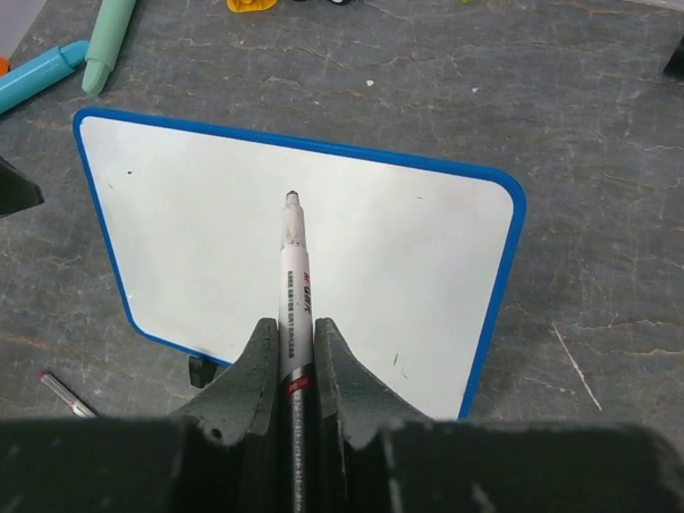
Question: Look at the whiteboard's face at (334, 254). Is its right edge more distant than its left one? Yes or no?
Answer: No.

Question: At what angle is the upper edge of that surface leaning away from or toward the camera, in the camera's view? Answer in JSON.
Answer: {"direction": "toward", "degrees": 34}

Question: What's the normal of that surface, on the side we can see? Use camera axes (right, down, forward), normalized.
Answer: x=-0.35, y=0.52, z=-0.78

